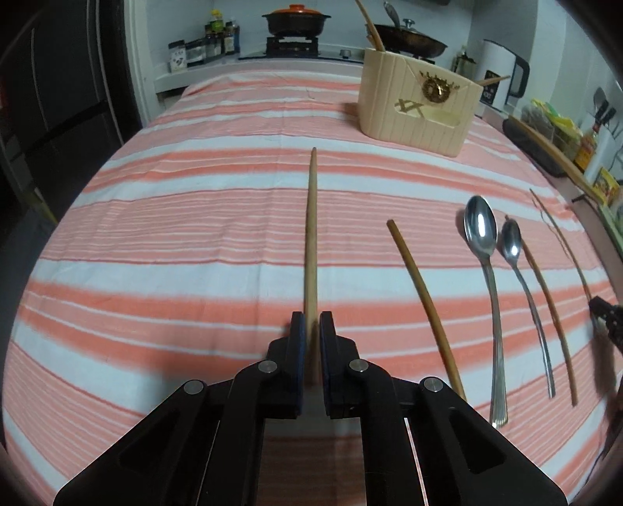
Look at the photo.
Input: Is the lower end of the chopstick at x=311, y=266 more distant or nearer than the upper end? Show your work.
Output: Ends: lower x=310, y=384; upper x=312, y=147
Axis, upper to lower (right, down, forward): (-0.01, 0.78, -0.62)
Result: Nearer
